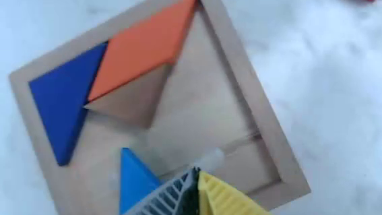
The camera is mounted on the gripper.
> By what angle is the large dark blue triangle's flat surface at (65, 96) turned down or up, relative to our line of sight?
11 deg up
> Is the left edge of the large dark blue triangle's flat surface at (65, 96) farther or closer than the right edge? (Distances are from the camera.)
farther
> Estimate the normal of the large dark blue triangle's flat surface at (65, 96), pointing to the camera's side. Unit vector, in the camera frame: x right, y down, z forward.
[-0.23, -0.14, -0.96]
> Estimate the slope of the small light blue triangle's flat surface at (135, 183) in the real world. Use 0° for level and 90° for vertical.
5 deg
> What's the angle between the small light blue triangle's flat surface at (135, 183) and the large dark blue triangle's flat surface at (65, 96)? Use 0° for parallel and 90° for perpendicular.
5 deg
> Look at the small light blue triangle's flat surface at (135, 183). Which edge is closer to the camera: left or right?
right
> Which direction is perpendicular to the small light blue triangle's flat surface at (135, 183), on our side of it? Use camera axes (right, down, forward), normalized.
[-0.30, -0.18, -0.94]
